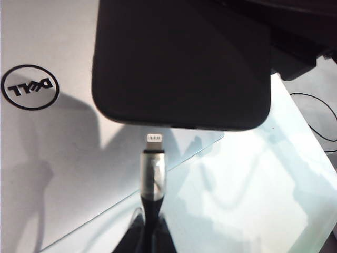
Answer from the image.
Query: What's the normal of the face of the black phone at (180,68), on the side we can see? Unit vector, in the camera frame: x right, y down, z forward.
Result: x=0.19, y=-0.09, z=-0.98
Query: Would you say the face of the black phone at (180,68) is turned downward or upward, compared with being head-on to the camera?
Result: up
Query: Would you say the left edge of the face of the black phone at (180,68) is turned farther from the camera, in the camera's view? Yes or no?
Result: no
